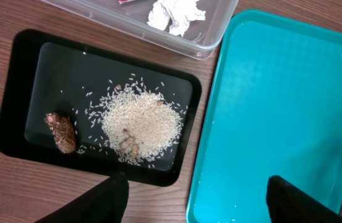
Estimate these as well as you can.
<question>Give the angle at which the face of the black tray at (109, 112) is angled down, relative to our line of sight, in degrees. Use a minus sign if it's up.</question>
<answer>7</answer>
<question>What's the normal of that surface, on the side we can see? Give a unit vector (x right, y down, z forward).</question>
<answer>x=-0.02, y=0.12, z=-0.99</answer>
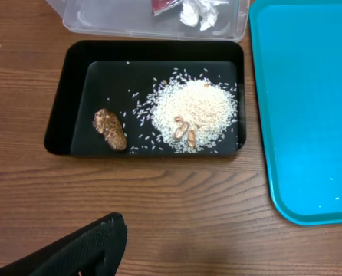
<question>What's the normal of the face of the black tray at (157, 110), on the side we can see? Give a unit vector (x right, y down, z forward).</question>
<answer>x=-0.23, y=-0.34, z=-0.91</answer>
